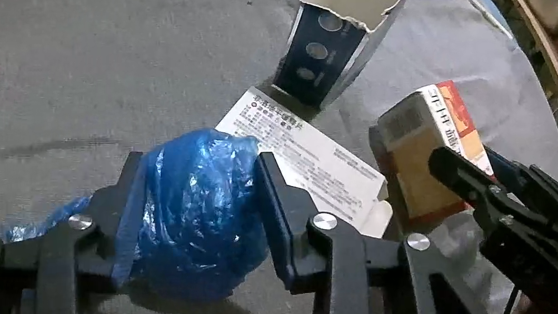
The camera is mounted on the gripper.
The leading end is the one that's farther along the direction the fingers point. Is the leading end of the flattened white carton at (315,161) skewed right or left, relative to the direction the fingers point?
Left
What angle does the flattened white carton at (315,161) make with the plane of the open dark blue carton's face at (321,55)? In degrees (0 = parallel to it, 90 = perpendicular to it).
11 deg
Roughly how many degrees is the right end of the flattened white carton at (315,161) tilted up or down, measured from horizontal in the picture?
Down by 39 deg
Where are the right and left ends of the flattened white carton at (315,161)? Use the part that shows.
(392,222) and (237,99)
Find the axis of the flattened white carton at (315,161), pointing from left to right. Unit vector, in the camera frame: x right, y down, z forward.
x=0.78, y=0.63, z=0.05
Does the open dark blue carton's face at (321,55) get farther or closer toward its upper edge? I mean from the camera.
Closer
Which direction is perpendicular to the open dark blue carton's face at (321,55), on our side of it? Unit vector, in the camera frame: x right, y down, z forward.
x=-0.40, y=0.83, z=-0.39
